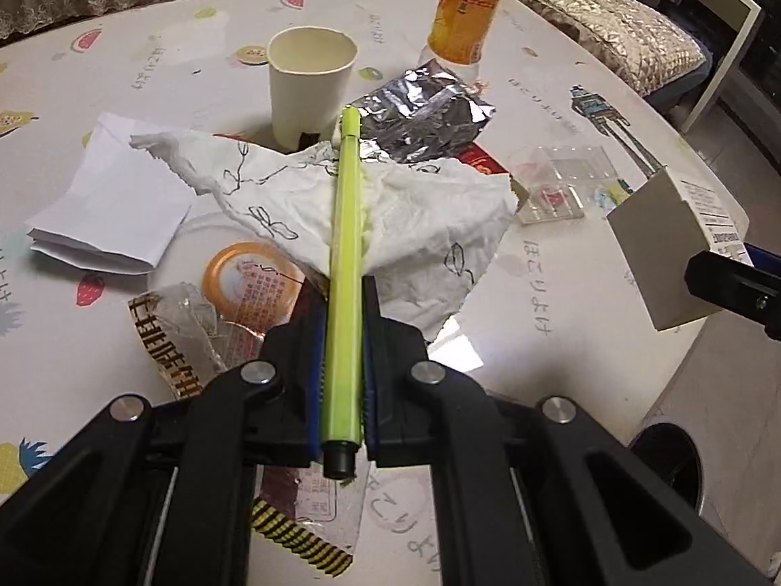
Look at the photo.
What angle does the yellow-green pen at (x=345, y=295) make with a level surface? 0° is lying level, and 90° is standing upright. 9 deg
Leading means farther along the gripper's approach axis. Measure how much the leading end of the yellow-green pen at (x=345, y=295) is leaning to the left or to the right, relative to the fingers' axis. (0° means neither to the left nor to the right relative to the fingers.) Right by 2 deg
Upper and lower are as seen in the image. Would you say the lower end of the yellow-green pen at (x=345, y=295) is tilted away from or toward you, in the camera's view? Toward
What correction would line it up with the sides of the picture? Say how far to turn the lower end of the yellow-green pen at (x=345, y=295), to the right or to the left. Turn it right by 2 deg
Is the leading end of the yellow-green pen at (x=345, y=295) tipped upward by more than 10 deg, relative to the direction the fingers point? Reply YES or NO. YES
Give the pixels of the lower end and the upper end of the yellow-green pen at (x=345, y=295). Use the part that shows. (x=338, y=481) and (x=352, y=106)
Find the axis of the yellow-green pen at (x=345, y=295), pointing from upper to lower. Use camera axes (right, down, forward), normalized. (0.04, 0.79, -0.61)
